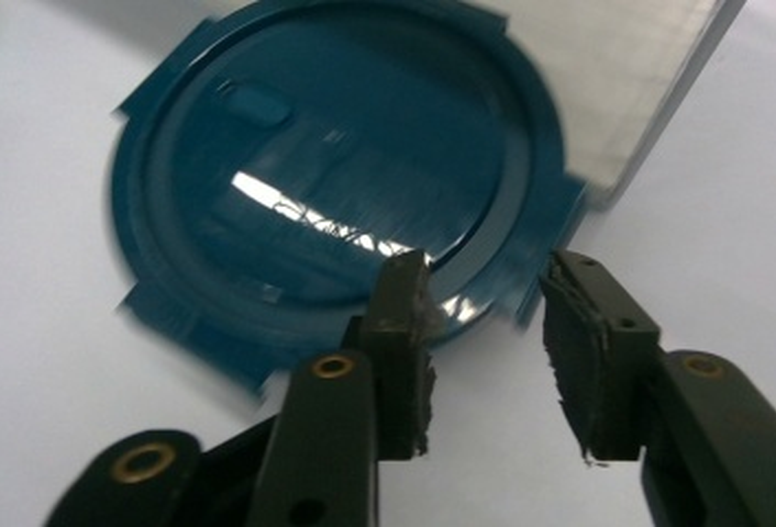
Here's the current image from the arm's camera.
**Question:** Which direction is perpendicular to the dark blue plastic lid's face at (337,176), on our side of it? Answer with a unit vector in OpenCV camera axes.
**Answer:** x=-0.10, y=-0.34, z=-0.94

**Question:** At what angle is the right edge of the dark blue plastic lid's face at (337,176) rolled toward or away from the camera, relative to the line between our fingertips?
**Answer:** 1 degree away

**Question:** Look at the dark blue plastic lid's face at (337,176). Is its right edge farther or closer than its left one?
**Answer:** closer

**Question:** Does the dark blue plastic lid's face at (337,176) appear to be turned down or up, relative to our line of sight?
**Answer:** up

